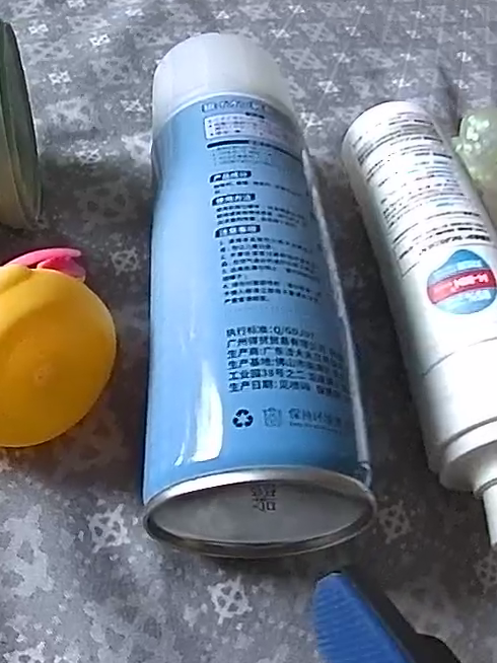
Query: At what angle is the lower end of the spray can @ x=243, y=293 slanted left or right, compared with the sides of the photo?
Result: right by 4 deg
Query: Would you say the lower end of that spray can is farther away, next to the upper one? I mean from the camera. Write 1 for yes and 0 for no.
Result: 0
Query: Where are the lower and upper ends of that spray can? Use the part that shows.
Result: x=248, y=556 and x=212, y=33
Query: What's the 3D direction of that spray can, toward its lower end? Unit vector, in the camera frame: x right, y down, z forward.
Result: x=0.04, y=0.84, z=-0.54
